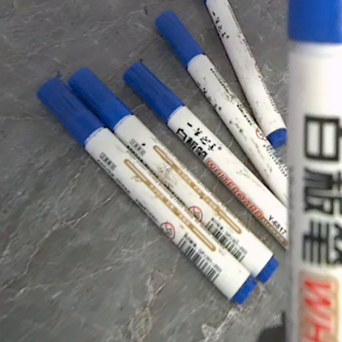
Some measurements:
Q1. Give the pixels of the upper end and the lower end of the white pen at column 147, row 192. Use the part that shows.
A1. column 43, row 83 and column 247, row 298

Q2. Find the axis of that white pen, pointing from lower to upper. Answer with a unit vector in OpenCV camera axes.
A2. (-0.69, -0.69, 0.20)

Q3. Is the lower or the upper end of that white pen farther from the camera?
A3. Upper.

